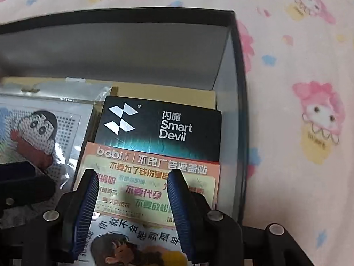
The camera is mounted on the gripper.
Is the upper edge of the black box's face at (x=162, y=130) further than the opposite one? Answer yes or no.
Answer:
yes
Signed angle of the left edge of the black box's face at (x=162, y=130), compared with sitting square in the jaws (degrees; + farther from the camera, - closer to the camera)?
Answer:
8
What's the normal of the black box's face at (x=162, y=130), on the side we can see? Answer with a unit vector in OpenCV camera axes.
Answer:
(0.05, -0.34, -0.94)
